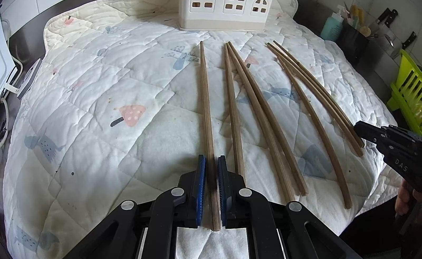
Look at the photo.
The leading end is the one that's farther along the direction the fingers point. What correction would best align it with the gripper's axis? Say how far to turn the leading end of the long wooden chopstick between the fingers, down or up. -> turn it down by 38 deg
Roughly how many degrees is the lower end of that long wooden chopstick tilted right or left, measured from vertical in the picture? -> right by 5 deg
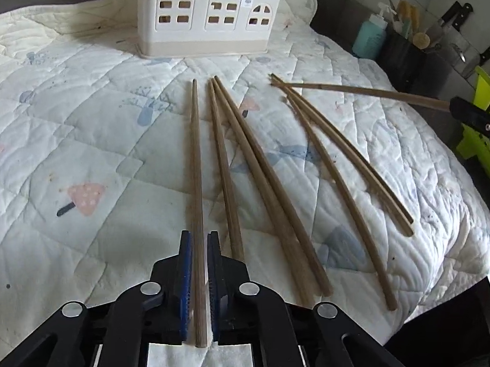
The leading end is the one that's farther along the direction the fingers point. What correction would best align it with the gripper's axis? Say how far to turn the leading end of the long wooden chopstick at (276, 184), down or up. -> turn it down by 39 deg
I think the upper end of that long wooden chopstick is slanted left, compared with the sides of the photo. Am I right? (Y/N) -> Y
